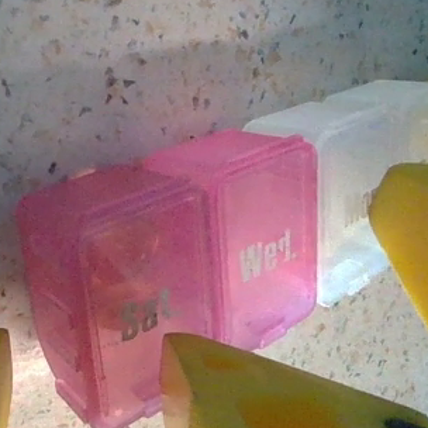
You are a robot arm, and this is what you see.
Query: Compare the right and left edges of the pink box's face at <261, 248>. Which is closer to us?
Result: left
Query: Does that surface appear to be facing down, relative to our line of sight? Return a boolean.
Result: true
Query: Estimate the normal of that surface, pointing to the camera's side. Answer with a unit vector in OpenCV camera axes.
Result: [0.70, 0.24, -0.67]
